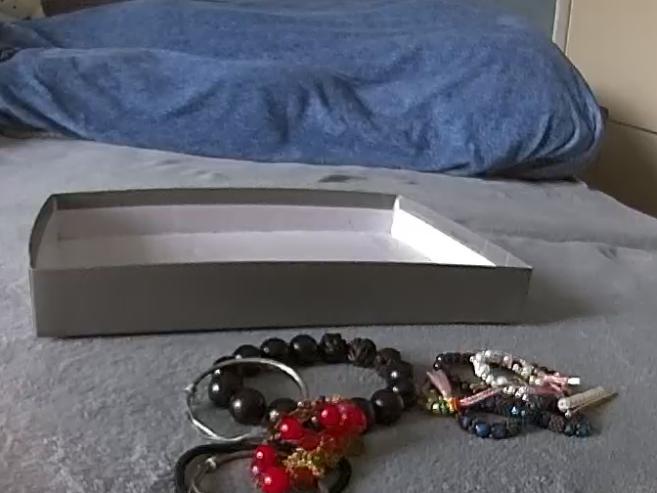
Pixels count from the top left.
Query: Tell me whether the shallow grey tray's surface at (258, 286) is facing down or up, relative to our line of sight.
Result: down
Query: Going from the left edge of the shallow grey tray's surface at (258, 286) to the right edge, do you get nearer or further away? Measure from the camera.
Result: further away
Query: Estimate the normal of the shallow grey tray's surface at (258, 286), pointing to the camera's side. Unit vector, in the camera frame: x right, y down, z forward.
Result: (0.35, 0.34, -0.87)
